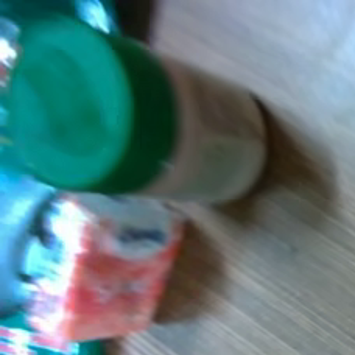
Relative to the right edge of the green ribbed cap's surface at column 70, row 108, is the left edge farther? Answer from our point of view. Yes
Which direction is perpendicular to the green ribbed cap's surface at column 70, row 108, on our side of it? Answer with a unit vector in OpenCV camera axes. x=-0.70, y=-0.06, z=-0.71
